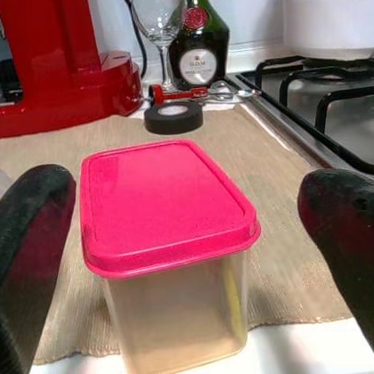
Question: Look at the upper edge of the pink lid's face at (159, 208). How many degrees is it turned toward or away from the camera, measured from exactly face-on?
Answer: 57° away.

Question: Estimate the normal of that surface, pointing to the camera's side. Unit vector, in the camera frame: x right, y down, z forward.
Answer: (-0.08, -0.86, -0.50)

